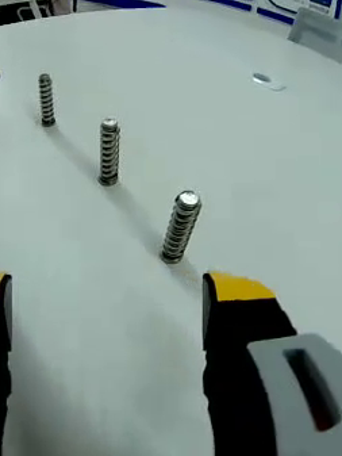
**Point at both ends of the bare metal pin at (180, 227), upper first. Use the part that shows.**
(191, 191) and (168, 263)

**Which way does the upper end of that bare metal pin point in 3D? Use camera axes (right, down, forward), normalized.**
(0.17, -0.63, -0.76)

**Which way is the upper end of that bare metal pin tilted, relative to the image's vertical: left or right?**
right

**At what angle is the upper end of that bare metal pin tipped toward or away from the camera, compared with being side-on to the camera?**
toward by 50°

